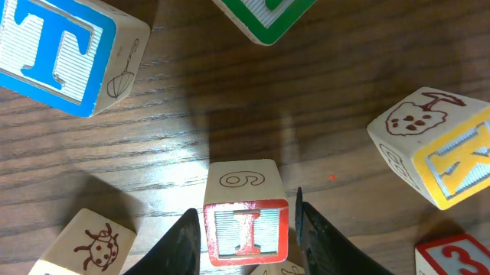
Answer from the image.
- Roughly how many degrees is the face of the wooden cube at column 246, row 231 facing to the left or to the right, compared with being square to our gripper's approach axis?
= right by 2 deg
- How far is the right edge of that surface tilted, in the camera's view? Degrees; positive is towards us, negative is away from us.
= -3
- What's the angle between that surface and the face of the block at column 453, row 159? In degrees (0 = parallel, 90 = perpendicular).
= 3 deg
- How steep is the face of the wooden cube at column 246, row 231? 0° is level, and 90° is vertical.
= 3 deg
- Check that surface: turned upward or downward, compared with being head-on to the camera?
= down
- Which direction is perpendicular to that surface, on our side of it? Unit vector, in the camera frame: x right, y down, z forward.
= (0.04, 0.32, -0.95)
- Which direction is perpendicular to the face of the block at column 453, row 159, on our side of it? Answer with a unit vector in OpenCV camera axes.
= (0.06, 0.36, -0.93)
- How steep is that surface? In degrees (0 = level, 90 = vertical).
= 0 deg
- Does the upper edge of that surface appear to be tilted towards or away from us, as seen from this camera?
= towards
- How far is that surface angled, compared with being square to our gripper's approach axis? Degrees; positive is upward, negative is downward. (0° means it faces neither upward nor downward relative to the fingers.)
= 3
